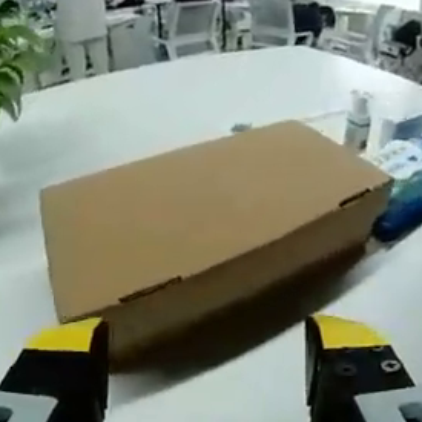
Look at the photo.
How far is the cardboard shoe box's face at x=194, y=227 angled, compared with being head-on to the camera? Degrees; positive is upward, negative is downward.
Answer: 46
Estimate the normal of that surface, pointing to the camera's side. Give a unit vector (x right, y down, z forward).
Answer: [-0.03, -0.76, -0.65]
